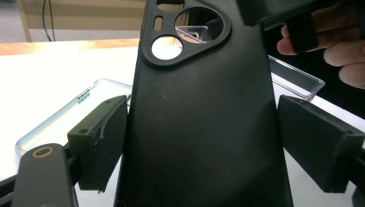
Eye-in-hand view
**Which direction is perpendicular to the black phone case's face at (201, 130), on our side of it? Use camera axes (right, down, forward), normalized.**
[0.01, -0.37, -0.93]

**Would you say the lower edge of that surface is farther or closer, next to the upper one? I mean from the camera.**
Closer.

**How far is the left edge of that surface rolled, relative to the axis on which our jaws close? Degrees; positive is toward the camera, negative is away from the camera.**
1

